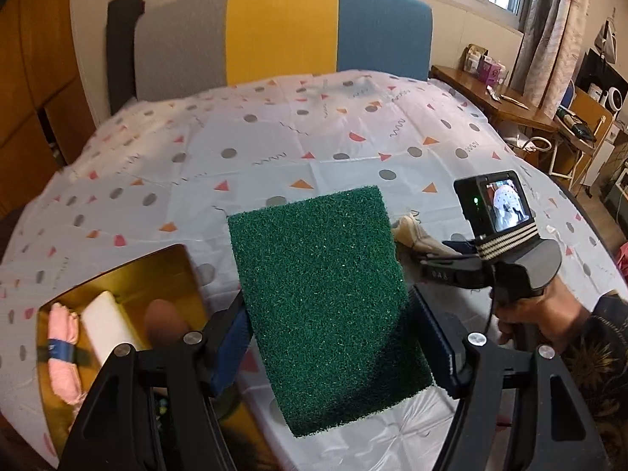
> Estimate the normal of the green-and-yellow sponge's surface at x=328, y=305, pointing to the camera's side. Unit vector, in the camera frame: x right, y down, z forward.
[0.04, -0.22, -0.98]
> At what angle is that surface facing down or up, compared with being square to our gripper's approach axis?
Up by 32 deg
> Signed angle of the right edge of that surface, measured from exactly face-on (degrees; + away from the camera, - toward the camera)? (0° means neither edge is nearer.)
5
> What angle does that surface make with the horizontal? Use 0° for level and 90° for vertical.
26 deg
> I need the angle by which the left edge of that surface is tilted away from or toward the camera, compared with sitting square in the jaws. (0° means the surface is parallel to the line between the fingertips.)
Toward the camera by 5 deg
